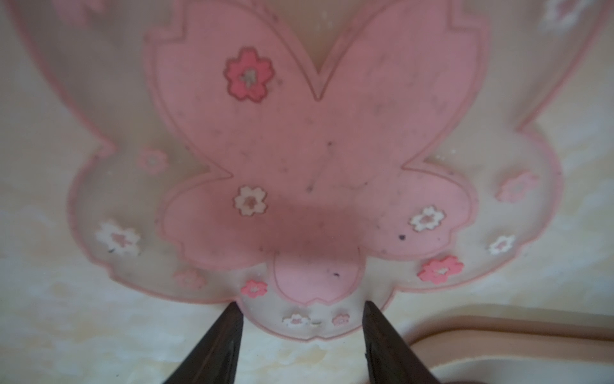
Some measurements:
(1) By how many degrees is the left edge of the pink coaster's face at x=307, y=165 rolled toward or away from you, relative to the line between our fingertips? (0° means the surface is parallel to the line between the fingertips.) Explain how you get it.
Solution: Normal (right, down, forward): (0.05, 0.54, -0.84)
Line between the fingertips: (1.00, 0.00, 0.02)
Result: 2° toward me
